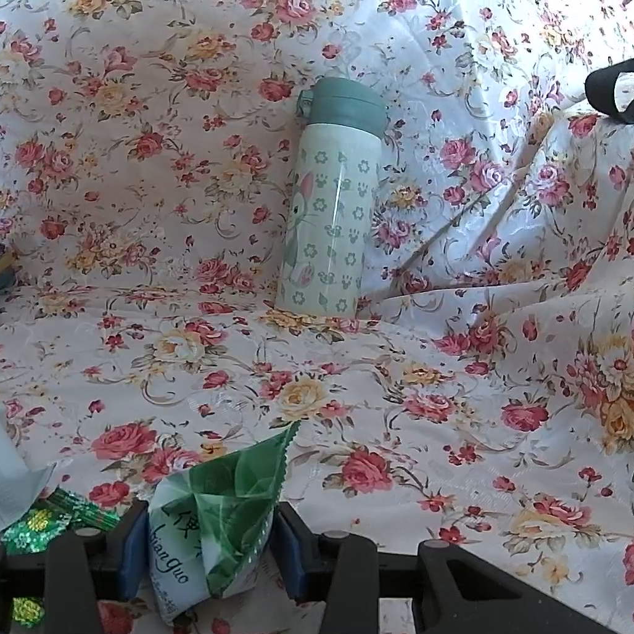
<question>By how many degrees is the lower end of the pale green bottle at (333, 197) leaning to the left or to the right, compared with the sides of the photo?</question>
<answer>Left by 8 deg</answer>
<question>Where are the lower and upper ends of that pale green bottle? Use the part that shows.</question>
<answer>(314, 317) and (349, 78)</answer>
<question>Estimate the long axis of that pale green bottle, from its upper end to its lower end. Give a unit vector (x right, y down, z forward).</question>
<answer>(-0.19, 0.97, 0.17)</answer>
